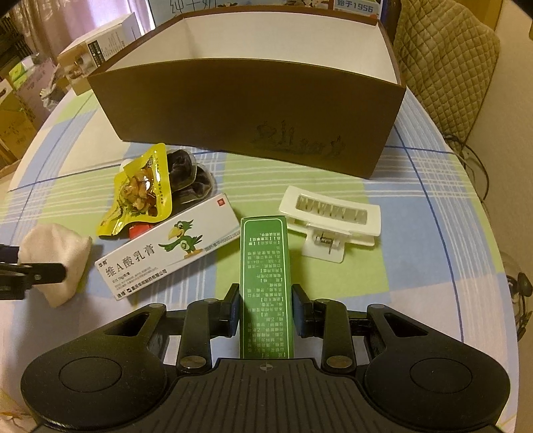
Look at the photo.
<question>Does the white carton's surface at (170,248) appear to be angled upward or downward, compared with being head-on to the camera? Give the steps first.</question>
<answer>Normal (right, down, forward): x=0.28, y=0.08, z=-0.96
Result: Down.</answer>
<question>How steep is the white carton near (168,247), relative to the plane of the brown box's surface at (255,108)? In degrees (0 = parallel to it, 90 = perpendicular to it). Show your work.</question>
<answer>Ends: right (234,211); left (105,285)
Axis, left to right (right, down, forward): x=0.86, y=-0.46, z=0.22
Other normal: x=-0.28, y=0.84, z=-0.46
Result: 47 degrees.</answer>
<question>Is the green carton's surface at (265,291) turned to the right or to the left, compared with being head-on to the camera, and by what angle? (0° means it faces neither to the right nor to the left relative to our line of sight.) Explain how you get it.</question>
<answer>Normal (right, down, forward): x=-0.06, y=-0.51, z=-0.86
Result: 4 degrees left.</answer>
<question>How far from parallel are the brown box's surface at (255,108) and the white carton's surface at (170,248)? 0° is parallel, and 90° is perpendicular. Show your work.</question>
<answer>Normal (right, down, forward): x=-0.28, y=0.84, z=-0.46
Other normal: x=0.28, y=0.08, z=-0.96
Result: 65 degrees.</answer>
